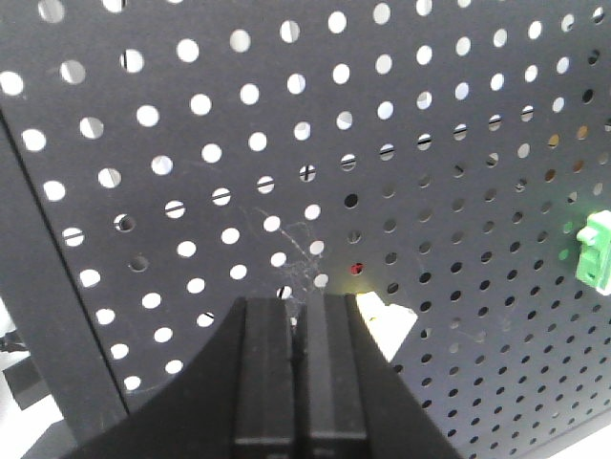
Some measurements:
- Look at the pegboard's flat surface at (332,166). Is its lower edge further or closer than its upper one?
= Further
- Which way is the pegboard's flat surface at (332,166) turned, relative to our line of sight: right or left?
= Right
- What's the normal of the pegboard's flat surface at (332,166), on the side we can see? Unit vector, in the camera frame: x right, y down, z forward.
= (0.34, 0.43, -0.84)
